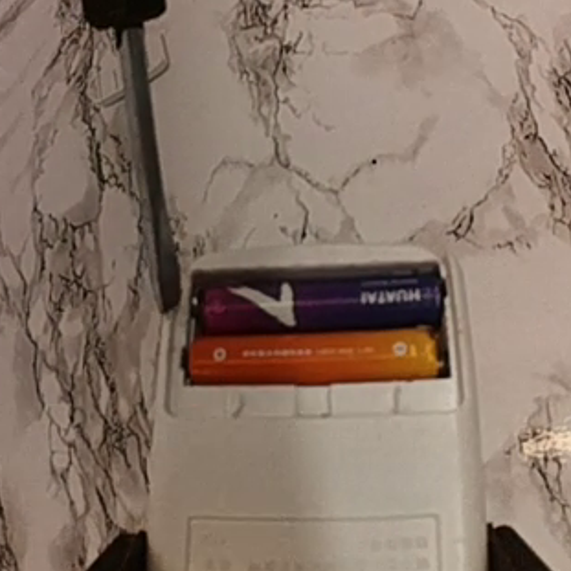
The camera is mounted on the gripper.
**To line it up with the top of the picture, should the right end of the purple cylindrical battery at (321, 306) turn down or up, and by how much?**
turn it 3 deg down

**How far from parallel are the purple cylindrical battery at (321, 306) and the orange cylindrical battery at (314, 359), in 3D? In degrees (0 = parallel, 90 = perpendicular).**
2 deg

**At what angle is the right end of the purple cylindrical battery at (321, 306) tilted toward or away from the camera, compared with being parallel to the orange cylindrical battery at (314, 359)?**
2 deg away from the camera

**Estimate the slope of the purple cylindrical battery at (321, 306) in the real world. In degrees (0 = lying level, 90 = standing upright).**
16 deg

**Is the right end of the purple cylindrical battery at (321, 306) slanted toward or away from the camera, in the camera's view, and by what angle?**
3 deg toward the camera

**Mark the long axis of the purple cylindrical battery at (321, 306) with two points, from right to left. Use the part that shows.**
(444, 299) and (198, 311)

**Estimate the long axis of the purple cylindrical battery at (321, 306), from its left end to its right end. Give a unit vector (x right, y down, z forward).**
(0.99, -0.05, -0.11)

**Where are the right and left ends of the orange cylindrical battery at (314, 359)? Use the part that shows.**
(439, 354) and (189, 361)

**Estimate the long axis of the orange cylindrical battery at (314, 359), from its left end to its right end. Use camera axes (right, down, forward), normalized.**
(0.99, -0.04, -0.14)

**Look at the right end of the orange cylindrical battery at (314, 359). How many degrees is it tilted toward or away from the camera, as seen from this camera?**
6 deg toward the camera

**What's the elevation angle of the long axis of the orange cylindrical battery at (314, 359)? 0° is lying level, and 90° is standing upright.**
14 deg

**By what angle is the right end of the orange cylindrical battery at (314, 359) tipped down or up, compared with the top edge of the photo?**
2 deg up

